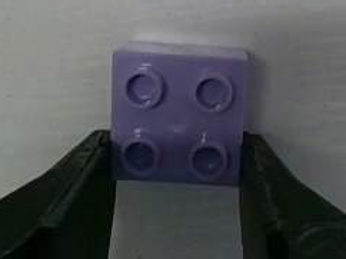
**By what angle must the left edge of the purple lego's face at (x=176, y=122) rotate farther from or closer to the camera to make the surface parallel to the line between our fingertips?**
Turn it 2 deg farther from the camera.

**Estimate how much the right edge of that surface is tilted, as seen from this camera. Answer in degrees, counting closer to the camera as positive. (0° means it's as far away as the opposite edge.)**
1

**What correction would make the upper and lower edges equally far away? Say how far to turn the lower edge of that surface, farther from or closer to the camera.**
Turn it 7 deg closer to the camera.

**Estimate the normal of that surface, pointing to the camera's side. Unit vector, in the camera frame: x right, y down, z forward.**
[-0.02, 0.13, -0.99]

